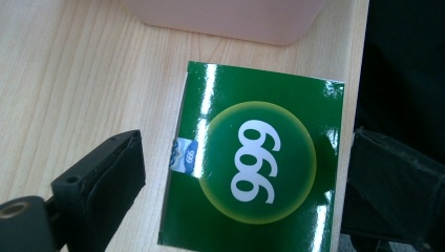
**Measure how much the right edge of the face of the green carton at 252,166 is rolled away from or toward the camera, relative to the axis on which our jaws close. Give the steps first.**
Normal (right, down, forward): [-0.01, -0.14, -0.99]
Line between the fingertips: [1.00, 0.00, 0.00]
Result: 1 degree toward the camera

